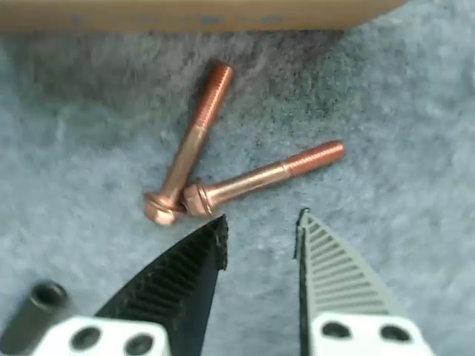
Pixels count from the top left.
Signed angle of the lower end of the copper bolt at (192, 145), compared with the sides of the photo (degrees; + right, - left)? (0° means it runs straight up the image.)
-24

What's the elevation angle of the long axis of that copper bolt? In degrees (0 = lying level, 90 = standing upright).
6 degrees

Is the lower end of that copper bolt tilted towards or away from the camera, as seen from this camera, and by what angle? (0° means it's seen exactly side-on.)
1 degree away

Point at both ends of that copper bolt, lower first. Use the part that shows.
(156, 223) and (228, 65)

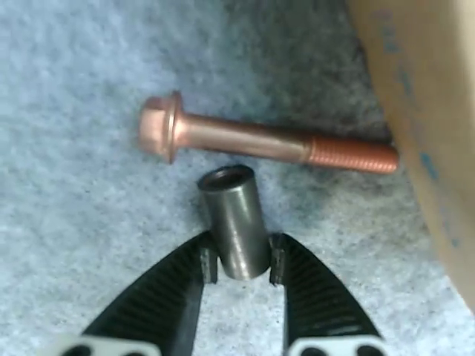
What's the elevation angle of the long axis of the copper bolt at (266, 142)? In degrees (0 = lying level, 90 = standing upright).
0 degrees

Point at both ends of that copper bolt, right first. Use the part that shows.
(399, 160) and (138, 124)

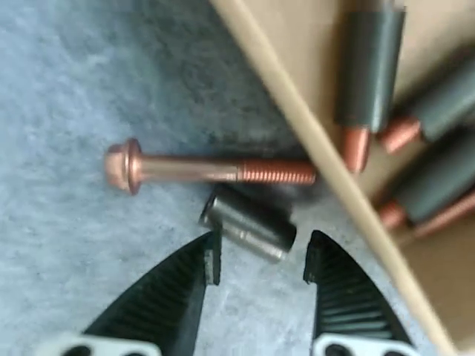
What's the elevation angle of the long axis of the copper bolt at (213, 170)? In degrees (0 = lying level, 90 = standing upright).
1 degree

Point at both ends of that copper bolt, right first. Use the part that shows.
(316, 173) and (104, 167)

